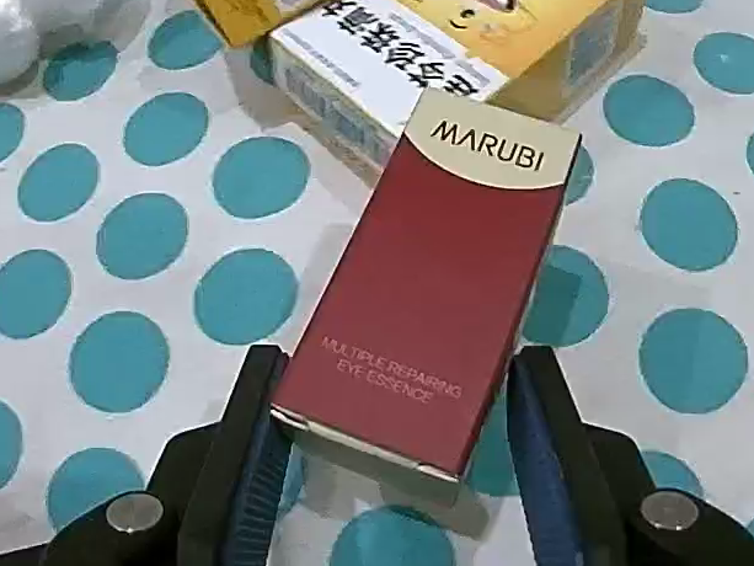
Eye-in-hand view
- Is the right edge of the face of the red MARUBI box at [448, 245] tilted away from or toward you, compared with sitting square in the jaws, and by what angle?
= 0 degrees
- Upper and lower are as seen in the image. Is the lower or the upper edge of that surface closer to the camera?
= lower
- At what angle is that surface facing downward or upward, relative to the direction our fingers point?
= 44 degrees up
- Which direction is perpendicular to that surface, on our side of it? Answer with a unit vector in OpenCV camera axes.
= (-0.02, -0.37, -0.93)
